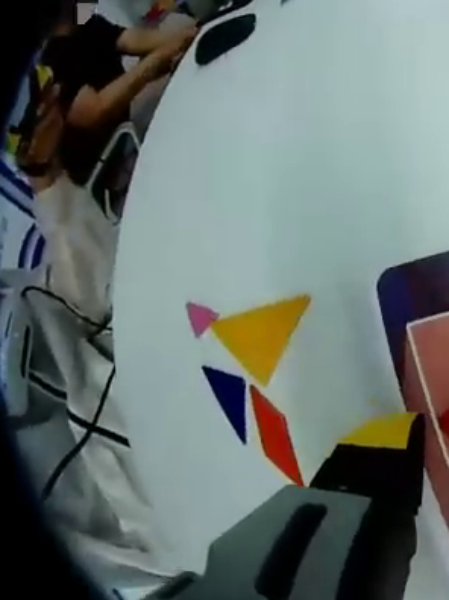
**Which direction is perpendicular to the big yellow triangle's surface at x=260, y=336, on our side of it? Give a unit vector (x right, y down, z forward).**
(-0.70, -0.18, -0.69)

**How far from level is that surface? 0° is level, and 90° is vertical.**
0 deg.

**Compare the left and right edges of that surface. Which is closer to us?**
The right edge.

